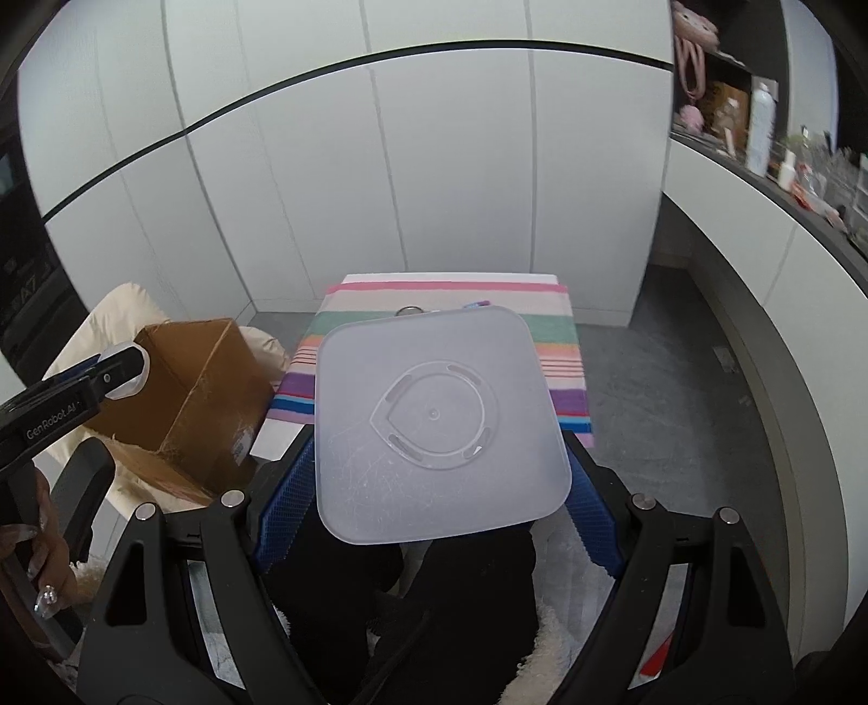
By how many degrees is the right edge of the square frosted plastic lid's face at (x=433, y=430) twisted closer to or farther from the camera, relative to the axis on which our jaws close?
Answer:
1° closer to the camera
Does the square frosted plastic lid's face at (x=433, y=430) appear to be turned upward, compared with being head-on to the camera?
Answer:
yes
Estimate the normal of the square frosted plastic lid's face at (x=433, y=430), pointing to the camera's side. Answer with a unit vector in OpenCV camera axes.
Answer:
(-0.02, -0.42, -0.91)
